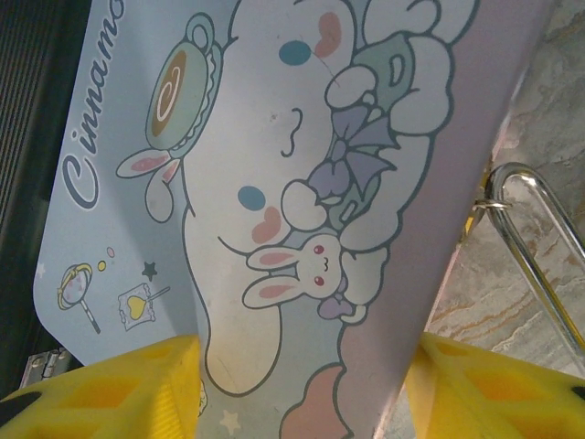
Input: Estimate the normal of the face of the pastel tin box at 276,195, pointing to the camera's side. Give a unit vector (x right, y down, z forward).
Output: (-0.49, 0.01, -0.87)
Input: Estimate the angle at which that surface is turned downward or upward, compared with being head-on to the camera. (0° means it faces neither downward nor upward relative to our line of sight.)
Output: Up by 3°
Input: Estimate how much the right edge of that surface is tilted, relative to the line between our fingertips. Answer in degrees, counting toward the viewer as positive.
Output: 28
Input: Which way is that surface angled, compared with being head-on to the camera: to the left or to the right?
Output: Left
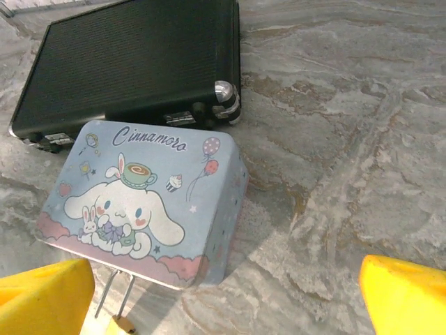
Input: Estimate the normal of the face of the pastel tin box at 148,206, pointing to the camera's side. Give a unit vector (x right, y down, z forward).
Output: (-0.31, -0.37, -0.88)
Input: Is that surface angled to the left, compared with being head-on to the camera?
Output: Yes
